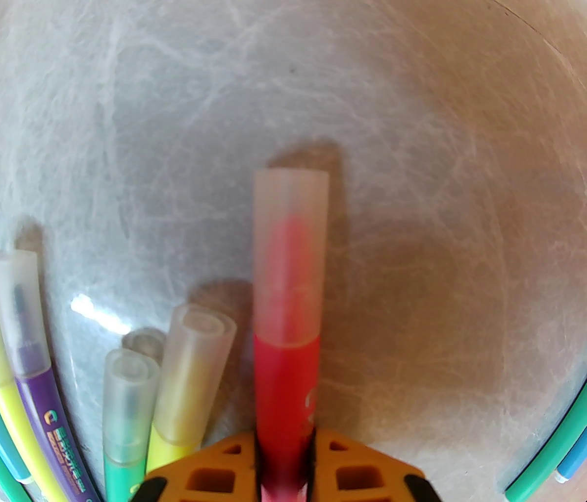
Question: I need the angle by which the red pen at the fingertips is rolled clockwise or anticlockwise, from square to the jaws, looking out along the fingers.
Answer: 1° clockwise.

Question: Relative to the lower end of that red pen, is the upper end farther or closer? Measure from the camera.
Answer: Closer.

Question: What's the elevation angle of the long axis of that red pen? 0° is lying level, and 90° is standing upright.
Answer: 2°.

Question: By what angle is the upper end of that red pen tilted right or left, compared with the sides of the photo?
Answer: 2° right.

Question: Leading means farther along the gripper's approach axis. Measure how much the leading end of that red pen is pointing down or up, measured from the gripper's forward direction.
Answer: 75° up.

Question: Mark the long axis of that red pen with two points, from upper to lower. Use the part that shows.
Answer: <291, 168> and <282, 501>

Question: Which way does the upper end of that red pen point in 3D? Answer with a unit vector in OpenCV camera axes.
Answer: (0.02, -0.99, -0.15)

